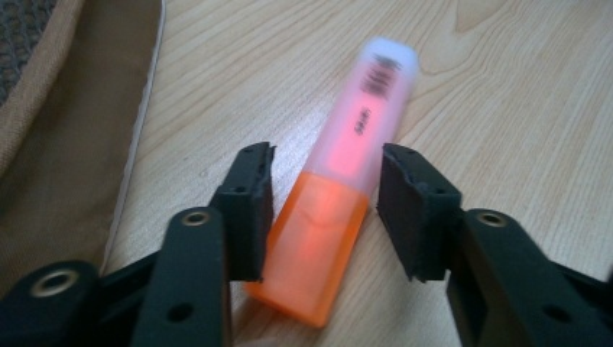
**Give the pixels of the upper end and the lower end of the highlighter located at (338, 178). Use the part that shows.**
(396, 42) and (281, 311)

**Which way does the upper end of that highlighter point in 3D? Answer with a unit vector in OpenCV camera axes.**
[0.39, -0.80, 0.45]

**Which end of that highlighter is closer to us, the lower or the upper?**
Lower

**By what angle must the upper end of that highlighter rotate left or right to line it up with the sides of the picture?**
Turn it 23° left

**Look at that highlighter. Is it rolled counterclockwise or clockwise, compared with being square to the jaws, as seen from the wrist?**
Clockwise

